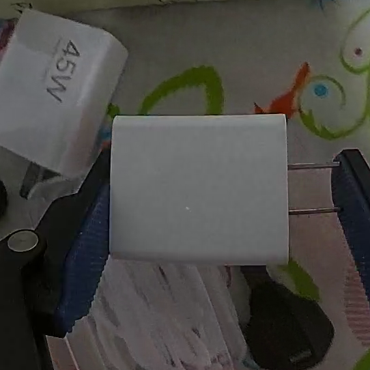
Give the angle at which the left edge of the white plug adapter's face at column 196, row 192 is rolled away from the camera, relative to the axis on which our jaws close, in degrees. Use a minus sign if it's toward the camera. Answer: 2
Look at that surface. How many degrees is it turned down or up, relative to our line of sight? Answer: Up by 2 degrees
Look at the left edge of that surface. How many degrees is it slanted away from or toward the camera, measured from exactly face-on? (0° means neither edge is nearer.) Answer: Away from the camera by 6 degrees
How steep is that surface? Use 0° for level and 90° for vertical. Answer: 4 degrees
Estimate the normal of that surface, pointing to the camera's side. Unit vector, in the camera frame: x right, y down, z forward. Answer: (-0.14, -0.06, -0.99)
